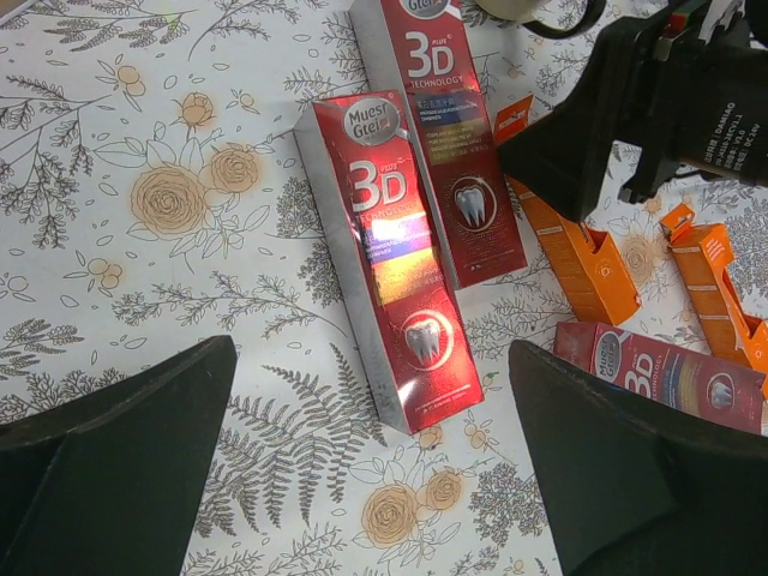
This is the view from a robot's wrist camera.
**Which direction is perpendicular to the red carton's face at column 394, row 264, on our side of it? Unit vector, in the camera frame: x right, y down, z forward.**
[0.40, -0.05, -0.92]

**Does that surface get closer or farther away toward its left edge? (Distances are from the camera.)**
closer

